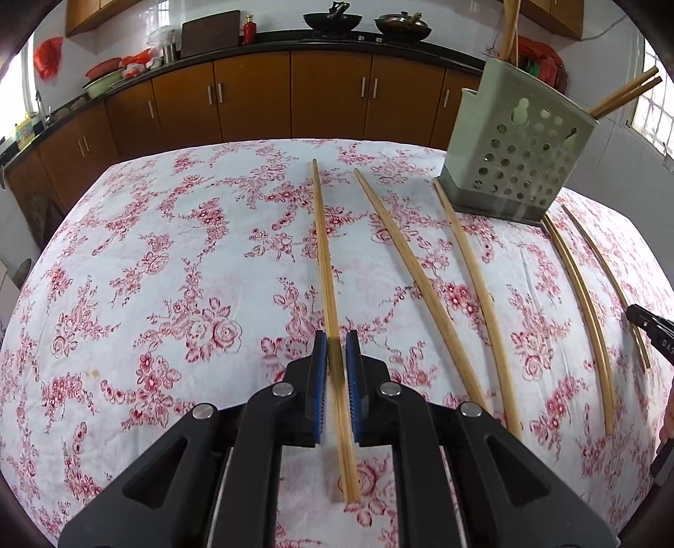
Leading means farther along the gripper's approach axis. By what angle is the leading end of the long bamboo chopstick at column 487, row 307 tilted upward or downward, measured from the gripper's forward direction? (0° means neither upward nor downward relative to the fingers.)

36 degrees up.

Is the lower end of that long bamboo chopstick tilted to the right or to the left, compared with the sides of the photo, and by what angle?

17 degrees right.

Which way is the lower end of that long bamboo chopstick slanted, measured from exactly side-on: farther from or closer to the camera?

Closer.

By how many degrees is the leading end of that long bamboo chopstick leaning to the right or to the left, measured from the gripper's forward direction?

1 degree right.

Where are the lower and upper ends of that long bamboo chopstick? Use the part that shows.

column 514, row 442 and column 434, row 179

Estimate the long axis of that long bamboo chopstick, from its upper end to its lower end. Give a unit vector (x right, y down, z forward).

[-0.01, 0.79, -0.62]

